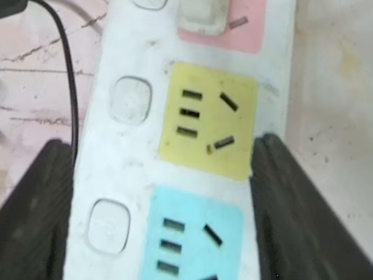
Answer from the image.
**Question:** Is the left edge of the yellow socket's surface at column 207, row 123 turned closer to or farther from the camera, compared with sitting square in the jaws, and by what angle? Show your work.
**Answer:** Normal (right, down, forward): [-0.11, 0.13, -0.98]
Line between the fingertips: [1.00, -0.01, 0.07]
Result: farther by 10 degrees

